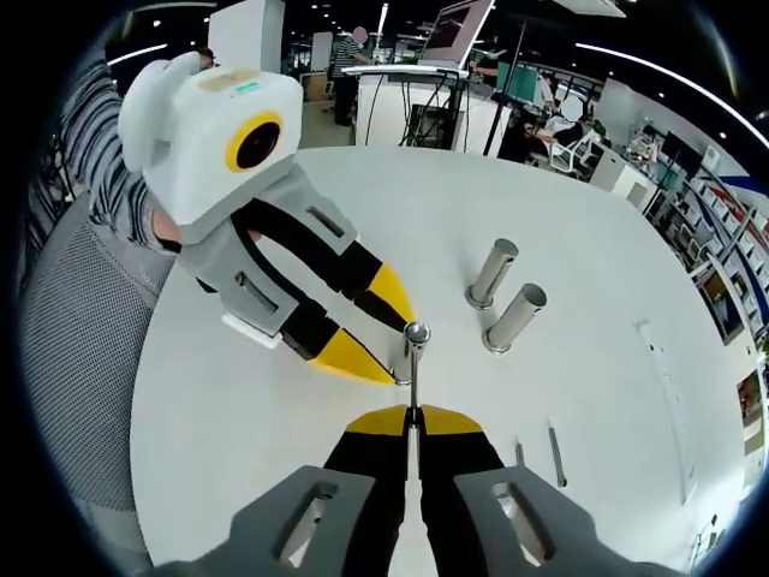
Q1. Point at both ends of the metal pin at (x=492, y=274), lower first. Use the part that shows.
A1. (x=473, y=307) and (x=509, y=240)

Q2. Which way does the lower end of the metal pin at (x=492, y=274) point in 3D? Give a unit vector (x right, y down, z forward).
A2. x=-0.08, y=0.65, z=0.76

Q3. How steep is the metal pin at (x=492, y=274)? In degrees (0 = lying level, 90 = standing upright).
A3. 88 deg

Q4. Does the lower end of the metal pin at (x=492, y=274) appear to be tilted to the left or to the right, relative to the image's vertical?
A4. To the left

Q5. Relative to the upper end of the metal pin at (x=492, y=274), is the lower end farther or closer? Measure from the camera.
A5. Farther

